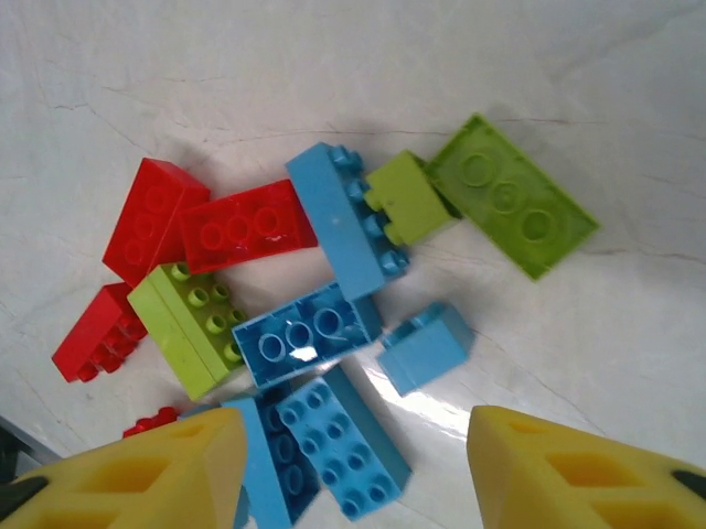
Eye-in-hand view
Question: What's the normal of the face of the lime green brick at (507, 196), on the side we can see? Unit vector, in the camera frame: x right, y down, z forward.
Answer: [-0.39, 0.11, -0.92]

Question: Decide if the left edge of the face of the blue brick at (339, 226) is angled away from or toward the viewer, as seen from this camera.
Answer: away

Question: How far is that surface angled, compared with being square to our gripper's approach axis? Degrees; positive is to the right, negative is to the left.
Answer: -21

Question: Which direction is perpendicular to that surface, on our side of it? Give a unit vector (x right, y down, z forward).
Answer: [-0.34, 0.07, -0.94]

